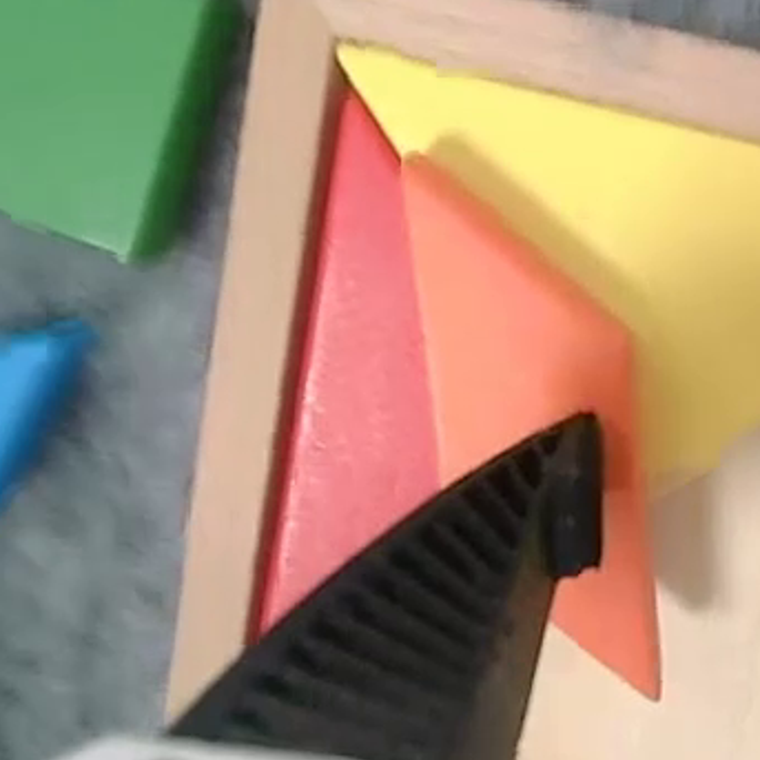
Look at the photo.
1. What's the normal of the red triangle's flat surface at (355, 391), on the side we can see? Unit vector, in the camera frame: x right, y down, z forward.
[-0.33, 0.31, -0.89]
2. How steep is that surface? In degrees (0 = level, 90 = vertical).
2°.
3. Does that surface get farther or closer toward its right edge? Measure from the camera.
Closer.
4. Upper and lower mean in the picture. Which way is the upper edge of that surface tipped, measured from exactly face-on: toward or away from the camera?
Toward.
